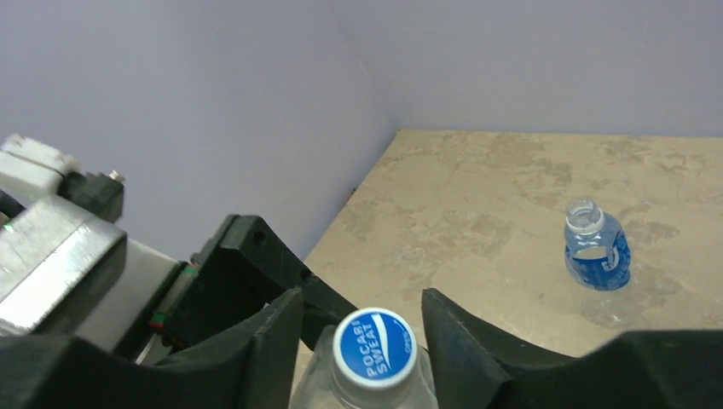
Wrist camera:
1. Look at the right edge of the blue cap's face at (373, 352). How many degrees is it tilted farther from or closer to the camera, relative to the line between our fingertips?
2 deg closer
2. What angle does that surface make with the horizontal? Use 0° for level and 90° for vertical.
27 deg
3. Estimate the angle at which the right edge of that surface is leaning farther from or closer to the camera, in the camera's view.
1 deg closer
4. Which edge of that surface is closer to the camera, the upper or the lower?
Lower
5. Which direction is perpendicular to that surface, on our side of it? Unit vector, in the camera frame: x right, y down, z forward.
(-0.03, -0.66, -0.75)
